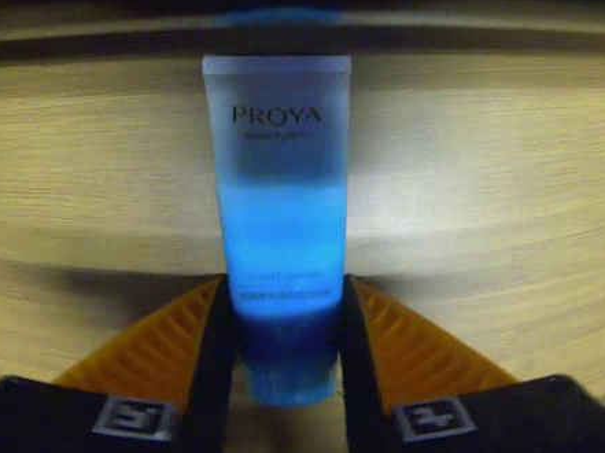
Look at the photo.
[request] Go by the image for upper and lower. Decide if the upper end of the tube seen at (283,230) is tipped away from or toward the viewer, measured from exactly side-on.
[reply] Toward.
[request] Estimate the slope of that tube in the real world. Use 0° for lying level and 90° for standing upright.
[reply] 16°.
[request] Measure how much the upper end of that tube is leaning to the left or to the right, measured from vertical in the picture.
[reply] 3° left.
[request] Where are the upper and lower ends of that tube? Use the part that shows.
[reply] (275,52) and (293,406)
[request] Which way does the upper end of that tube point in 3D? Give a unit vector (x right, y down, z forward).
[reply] x=-0.02, y=-0.88, z=-0.47
